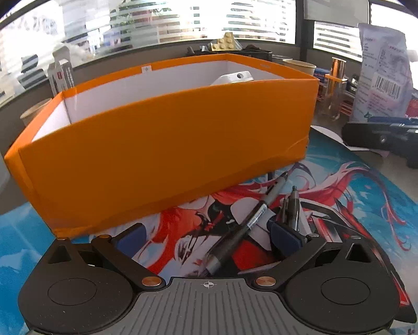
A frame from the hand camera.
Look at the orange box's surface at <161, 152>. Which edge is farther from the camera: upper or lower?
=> lower
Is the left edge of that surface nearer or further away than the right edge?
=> nearer
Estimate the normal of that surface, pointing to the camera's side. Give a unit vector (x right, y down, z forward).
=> (0.41, 0.54, -0.74)
